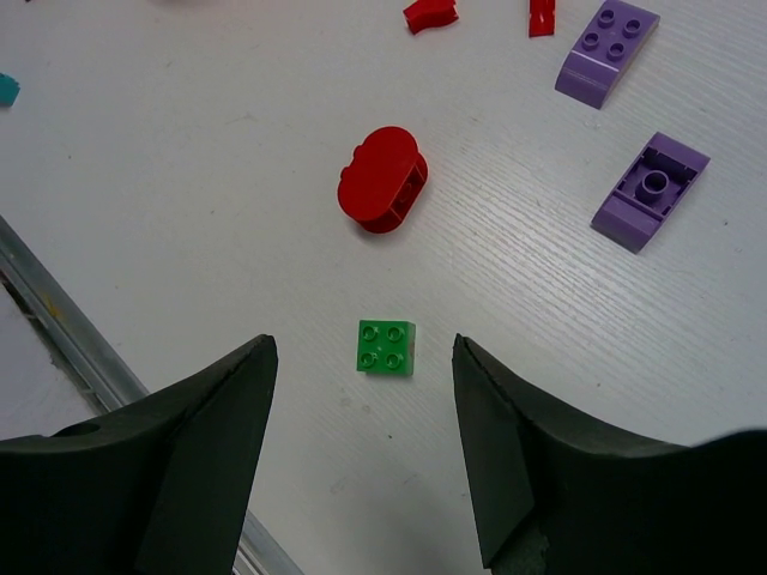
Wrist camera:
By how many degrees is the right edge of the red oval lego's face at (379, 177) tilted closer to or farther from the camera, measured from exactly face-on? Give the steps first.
Normal (right, down, forward): [-0.28, -0.16, -0.95]
Result: 18° closer

